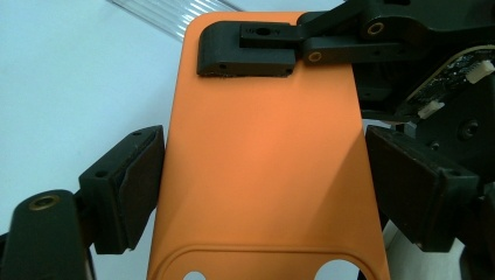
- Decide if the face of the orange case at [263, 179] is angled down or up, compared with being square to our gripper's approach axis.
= Up
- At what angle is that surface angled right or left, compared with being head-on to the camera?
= 5 degrees right
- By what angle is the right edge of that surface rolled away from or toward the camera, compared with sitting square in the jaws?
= 2 degrees away
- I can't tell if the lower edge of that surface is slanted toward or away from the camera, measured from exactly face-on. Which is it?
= Toward
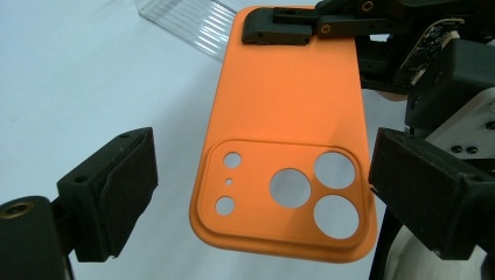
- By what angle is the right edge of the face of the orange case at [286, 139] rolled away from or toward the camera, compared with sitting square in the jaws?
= 1 degree toward
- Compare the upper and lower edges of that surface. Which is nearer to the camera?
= Lower
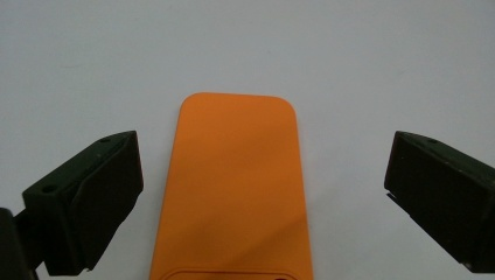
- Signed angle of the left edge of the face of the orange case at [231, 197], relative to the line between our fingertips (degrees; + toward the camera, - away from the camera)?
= 4
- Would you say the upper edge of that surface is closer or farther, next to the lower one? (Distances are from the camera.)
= Farther
